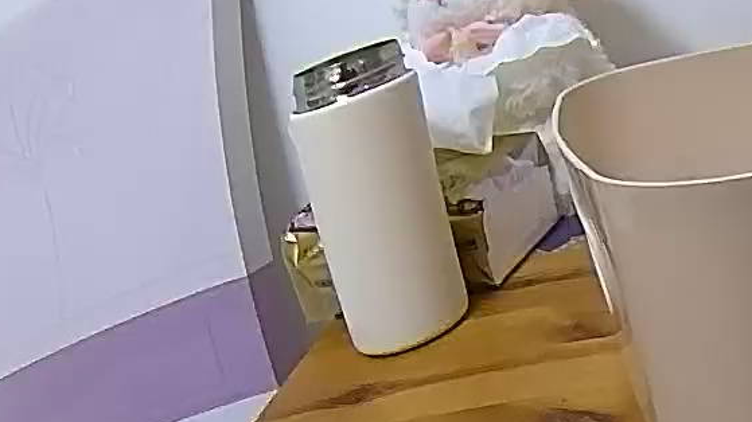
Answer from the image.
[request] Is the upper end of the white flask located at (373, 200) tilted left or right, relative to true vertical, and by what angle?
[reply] 0°.
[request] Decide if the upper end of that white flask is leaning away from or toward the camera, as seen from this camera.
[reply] Toward.
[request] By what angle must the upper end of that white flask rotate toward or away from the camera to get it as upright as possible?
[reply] Turn it away from the camera by 1°.
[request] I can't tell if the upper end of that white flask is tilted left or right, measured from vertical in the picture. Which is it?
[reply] Left.
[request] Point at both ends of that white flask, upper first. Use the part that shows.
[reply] (340, 54) and (414, 345)
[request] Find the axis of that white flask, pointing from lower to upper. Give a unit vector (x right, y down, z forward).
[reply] (-0.30, -0.92, -0.25)
